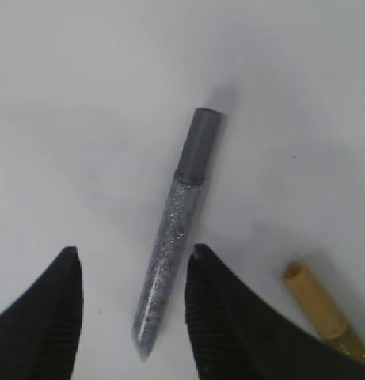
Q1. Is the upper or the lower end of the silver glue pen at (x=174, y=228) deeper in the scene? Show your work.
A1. Ends: upper (x=210, y=109); lower (x=136, y=357)
Axis, lower to upper (right, down, forward): (0.27, -0.91, -0.32)
Result: The lower end.

